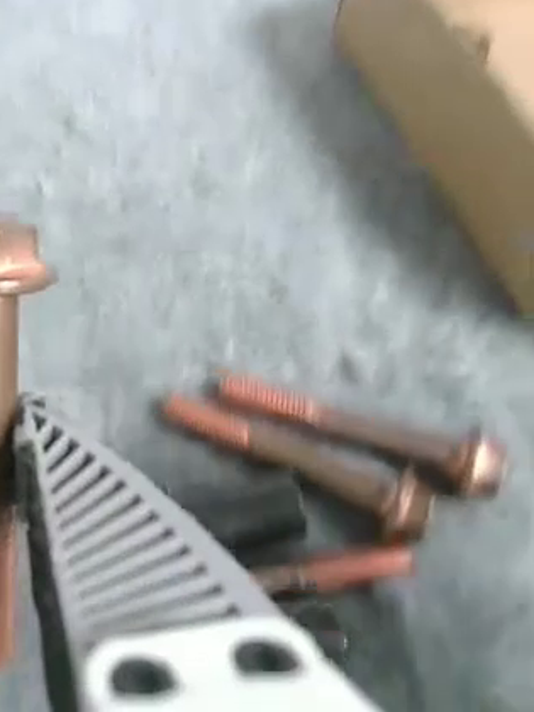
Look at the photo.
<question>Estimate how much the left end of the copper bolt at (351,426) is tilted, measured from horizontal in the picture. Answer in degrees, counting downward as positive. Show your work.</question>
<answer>Ends: left (218,383); right (504,476)
Result: -18</answer>
